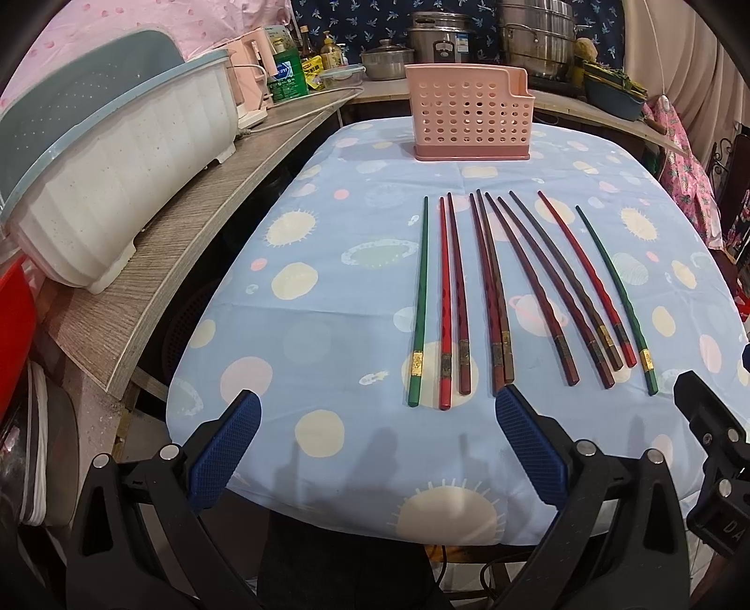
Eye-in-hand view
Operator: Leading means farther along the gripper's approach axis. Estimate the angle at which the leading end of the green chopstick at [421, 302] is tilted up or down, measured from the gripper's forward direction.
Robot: 39° up.
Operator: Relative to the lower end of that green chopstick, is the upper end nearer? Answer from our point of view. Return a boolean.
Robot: False
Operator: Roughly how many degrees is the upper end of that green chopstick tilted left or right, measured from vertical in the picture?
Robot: 3° right.
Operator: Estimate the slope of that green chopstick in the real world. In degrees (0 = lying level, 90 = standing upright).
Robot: 0°.
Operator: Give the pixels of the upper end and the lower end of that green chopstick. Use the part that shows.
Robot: [425, 196] and [413, 407]
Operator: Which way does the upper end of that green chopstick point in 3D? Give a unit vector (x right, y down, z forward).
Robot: x=0.14, y=-0.80, z=0.58
